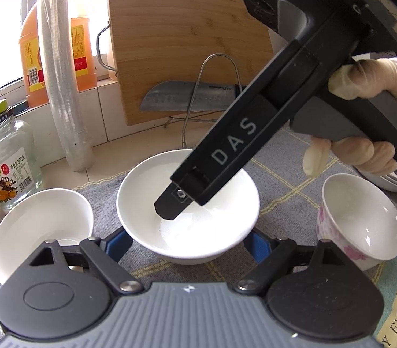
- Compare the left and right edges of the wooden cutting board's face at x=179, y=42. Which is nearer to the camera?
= the left edge
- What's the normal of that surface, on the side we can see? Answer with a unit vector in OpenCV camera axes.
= [0.53, 0.21, -0.82]
